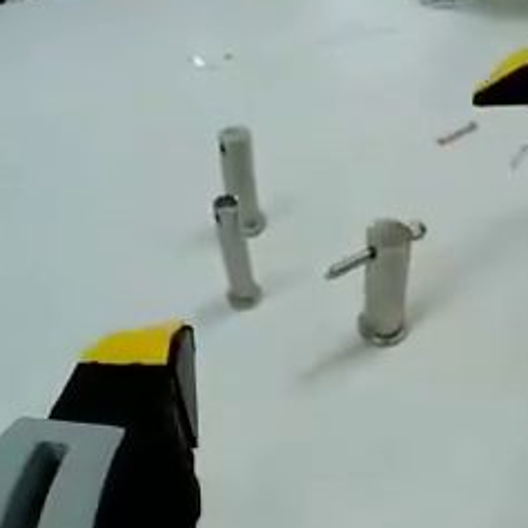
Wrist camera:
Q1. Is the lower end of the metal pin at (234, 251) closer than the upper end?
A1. Nope

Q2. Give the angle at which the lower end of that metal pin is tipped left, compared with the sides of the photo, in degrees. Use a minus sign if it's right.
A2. -12

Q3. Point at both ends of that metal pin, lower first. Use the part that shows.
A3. (248, 307) and (223, 195)

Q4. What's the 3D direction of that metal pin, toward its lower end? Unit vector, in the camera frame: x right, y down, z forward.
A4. x=0.11, y=0.70, z=0.71

